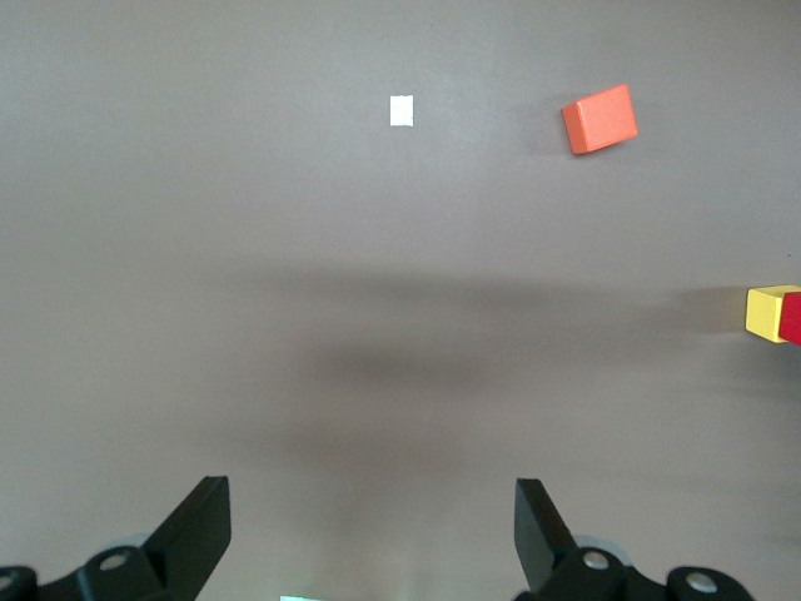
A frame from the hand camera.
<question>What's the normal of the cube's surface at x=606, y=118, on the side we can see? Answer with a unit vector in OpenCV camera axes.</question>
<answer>[-0.02, 0.29, -0.96]</answer>
